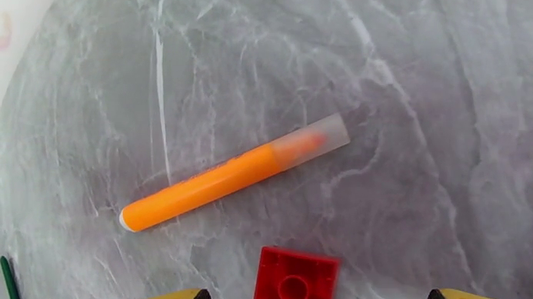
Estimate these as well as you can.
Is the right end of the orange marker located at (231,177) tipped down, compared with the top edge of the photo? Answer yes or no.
No.
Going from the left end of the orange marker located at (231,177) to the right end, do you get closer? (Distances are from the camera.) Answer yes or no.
Yes.
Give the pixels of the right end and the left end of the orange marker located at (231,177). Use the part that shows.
(345,127) and (121,225)
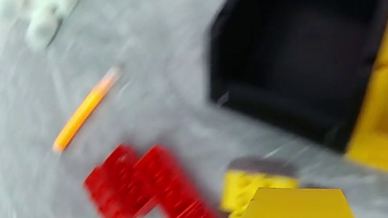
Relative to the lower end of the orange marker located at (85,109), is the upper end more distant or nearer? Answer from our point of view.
Nearer.
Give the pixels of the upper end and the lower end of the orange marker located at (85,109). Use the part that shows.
(118,68) and (55,152)
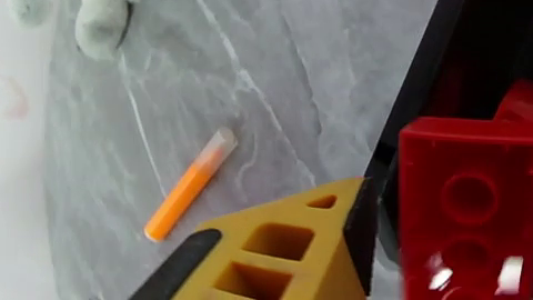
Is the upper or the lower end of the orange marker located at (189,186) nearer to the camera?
The upper end.
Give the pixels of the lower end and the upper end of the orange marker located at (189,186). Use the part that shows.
(149,239) and (232,132)
